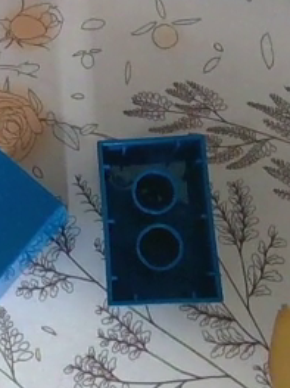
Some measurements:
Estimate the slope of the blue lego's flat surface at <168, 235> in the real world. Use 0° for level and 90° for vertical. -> 3°
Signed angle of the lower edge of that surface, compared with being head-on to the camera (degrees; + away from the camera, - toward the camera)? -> -5
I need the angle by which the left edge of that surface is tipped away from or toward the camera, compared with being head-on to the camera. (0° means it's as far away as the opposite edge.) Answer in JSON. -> {"direction": "toward", "degrees": 3}
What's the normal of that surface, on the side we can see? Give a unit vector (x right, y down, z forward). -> (0.01, -0.15, -0.99)
